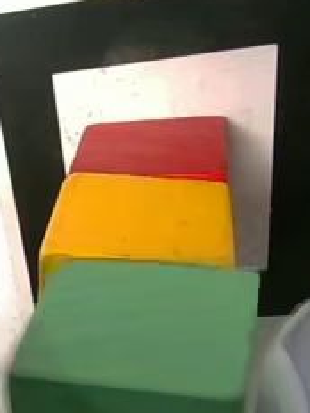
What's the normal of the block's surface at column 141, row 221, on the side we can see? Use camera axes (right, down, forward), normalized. (0.06, -0.89, -0.46)
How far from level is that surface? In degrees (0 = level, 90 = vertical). 89 deg
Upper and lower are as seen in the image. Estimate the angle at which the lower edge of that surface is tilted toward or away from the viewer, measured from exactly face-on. toward the viewer by 61 deg
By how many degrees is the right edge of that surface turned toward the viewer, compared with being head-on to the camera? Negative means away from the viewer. -6
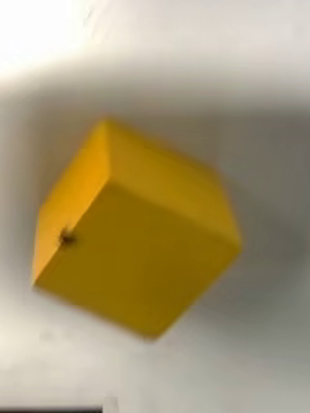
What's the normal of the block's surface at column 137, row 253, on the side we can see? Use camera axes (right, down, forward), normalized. (0.11, 0.50, -0.86)
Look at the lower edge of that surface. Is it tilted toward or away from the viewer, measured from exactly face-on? away from the viewer
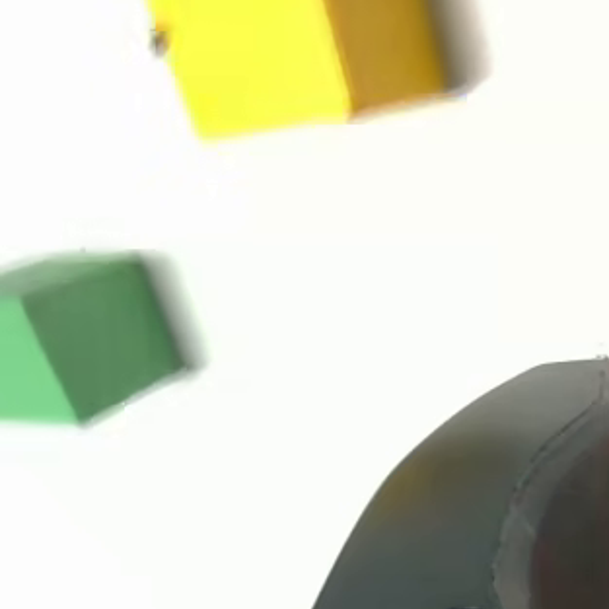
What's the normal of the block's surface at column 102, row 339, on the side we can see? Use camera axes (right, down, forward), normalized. (0.78, -0.06, -0.63)
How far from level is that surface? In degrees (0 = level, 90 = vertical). 90 deg
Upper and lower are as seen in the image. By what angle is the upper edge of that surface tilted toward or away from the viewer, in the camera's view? away from the viewer by 3 deg
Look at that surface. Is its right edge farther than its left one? yes
